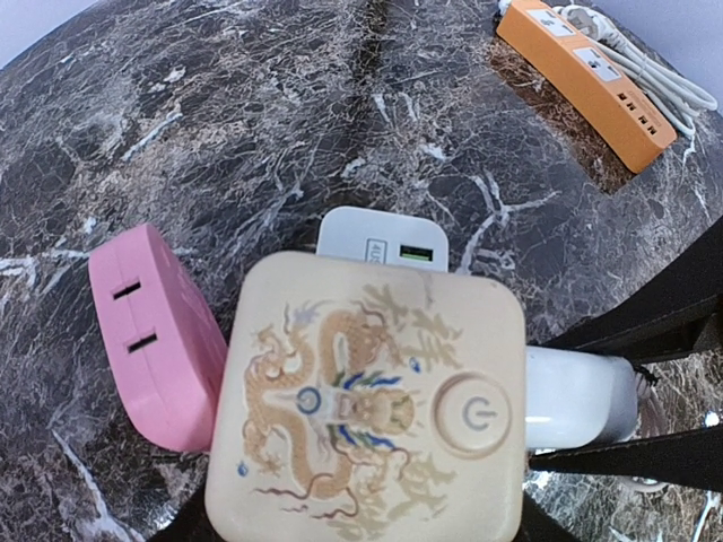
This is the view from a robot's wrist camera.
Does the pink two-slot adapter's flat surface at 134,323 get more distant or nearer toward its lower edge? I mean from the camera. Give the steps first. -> Normal (right, down, forward): (0.09, -0.45, -0.89)
Result: nearer
